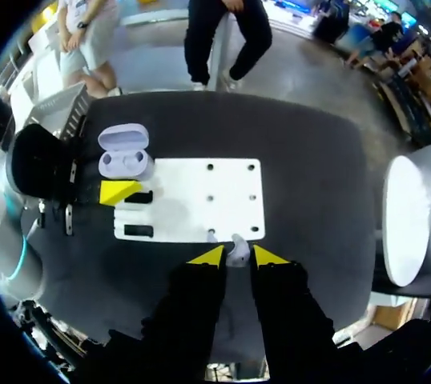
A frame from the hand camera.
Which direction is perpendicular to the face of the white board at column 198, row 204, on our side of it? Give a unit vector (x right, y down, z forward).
[0.03, -0.16, -0.99]
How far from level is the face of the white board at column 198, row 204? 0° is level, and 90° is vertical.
1 deg
